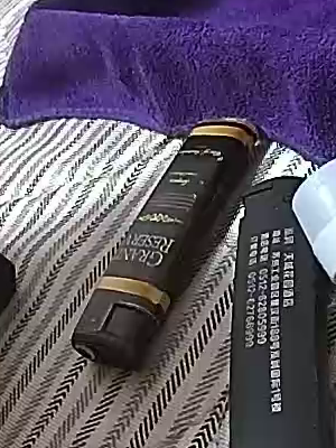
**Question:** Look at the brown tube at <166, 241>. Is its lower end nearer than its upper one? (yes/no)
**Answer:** Yes

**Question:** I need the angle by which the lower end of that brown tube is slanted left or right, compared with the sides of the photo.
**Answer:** 29° left

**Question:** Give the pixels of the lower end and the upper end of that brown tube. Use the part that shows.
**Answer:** <102, 368> and <241, 120>

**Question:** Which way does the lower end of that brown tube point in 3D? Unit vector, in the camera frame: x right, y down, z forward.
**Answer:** [-0.46, 0.73, -0.50]

